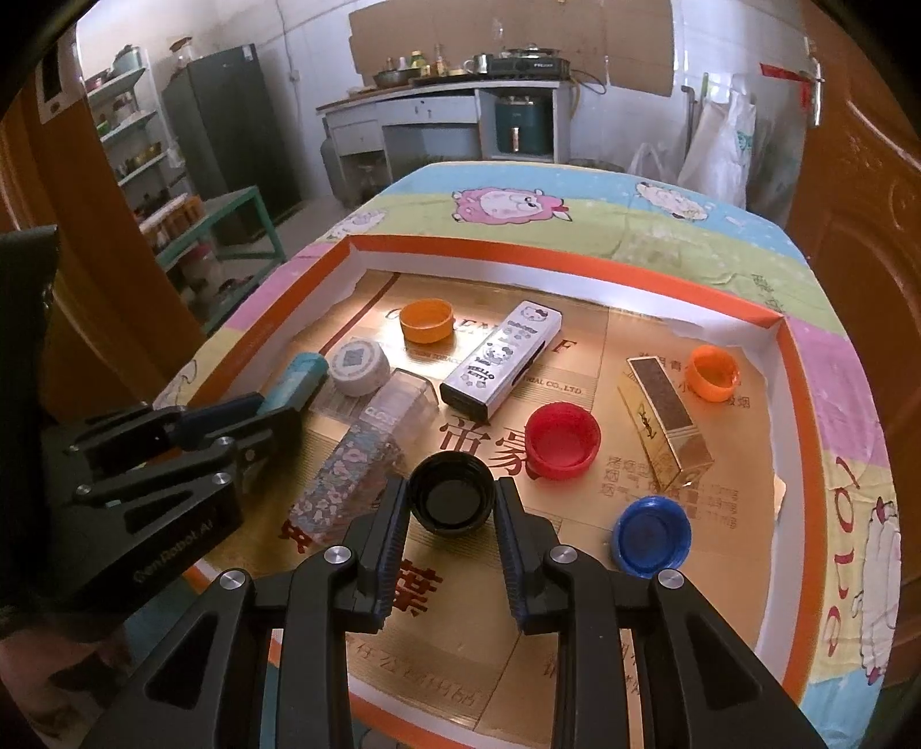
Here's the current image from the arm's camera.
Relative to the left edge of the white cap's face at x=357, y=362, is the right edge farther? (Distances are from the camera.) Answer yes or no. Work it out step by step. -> Normal (right, down, forward): x=-0.13, y=-0.56, z=-0.81
Result: no
